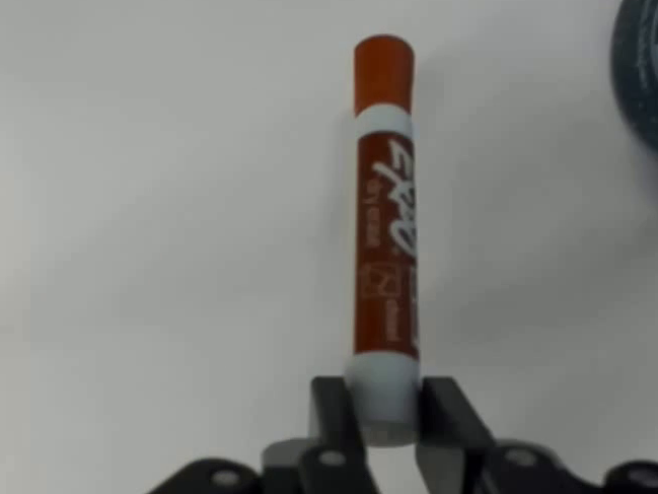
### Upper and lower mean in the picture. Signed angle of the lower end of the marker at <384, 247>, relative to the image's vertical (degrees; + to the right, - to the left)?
0

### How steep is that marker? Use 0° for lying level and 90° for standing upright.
34°

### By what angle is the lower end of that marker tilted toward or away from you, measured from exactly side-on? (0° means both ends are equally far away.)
32° toward

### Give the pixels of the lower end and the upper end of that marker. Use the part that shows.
<386, 446> and <383, 35>

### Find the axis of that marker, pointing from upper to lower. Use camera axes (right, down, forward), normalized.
(-0.01, 0.87, -0.49)

